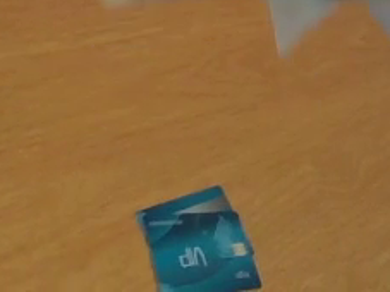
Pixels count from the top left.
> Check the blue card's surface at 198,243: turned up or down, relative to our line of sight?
Up
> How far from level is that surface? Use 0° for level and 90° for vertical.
1°
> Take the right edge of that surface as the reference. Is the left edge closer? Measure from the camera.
Yes
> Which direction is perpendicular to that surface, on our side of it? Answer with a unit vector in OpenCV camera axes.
(0.53, -0.51, -0.68)
